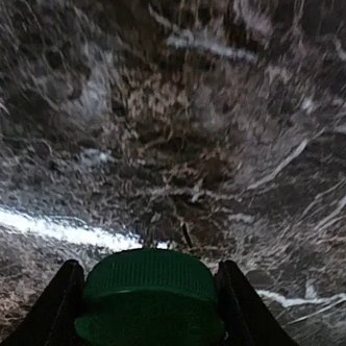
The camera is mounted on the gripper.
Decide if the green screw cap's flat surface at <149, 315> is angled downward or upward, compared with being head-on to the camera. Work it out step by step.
Normal (right, down, forward): [0.06, 0.47, -0.88]
Result: downward
